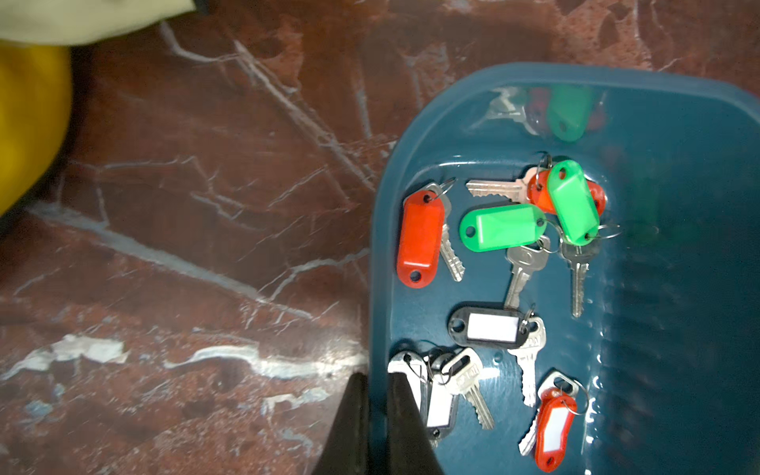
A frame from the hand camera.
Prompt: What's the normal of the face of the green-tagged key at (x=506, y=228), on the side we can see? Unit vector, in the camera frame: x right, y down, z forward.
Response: (0.08, 0.07, -0.99)

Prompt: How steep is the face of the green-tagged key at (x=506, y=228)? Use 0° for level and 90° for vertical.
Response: 4 degrees

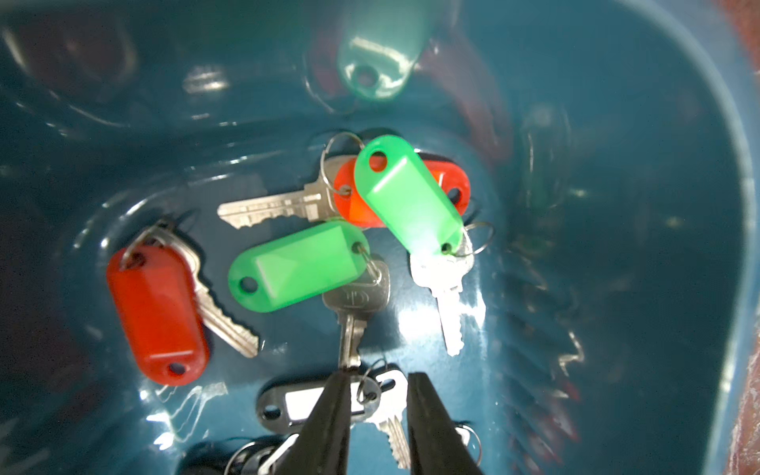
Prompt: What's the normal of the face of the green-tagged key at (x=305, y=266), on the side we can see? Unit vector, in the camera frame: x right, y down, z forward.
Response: (0.13, 0.25, -0.96)

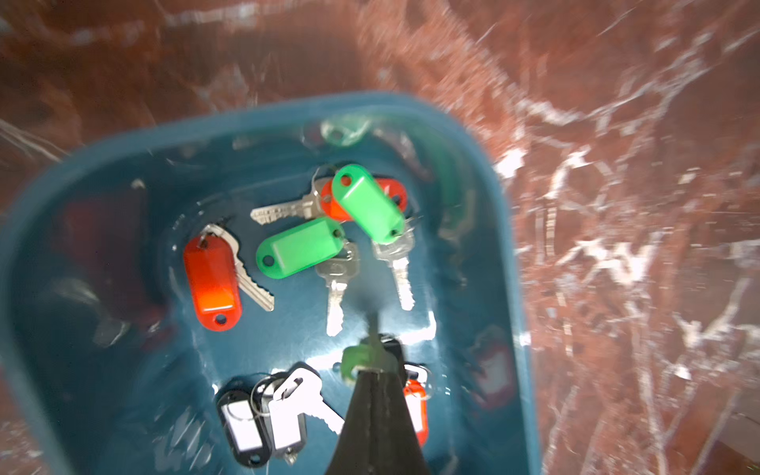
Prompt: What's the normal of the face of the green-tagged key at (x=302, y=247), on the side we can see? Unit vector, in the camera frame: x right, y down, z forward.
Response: (0.16, 0.14, -0.98)

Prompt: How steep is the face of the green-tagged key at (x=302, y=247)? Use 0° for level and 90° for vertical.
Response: 3 degrees

